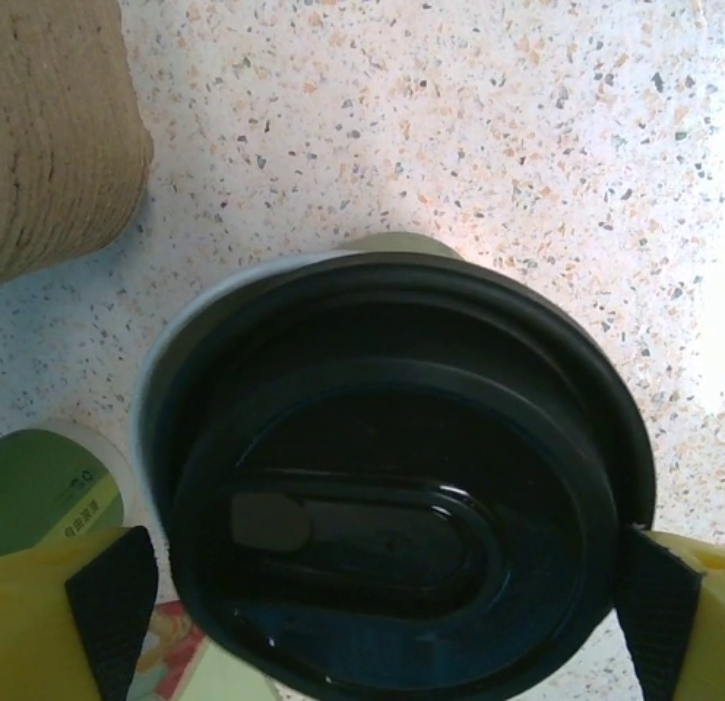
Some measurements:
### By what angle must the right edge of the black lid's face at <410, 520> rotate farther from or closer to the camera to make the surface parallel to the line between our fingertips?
Turn it farther from the camera by 3°.

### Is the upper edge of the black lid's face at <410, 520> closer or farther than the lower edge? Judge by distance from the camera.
Closer.

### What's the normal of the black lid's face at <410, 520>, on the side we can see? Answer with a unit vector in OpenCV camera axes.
(-0.10, 0.35, -0.93)

